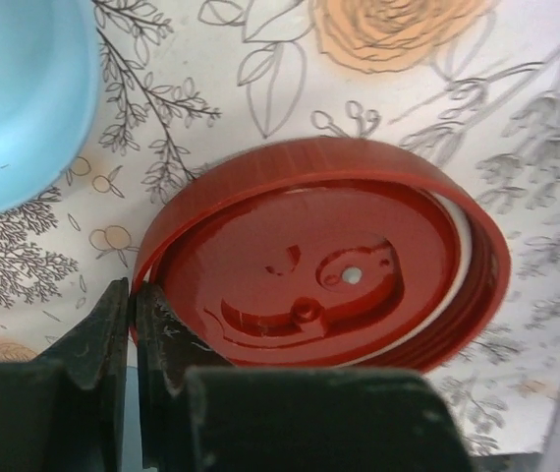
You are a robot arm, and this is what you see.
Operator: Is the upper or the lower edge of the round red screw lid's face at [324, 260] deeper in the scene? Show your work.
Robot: Normal (right, down, forward): (0.22, 0.64, -0.73)
Result: the lower edge
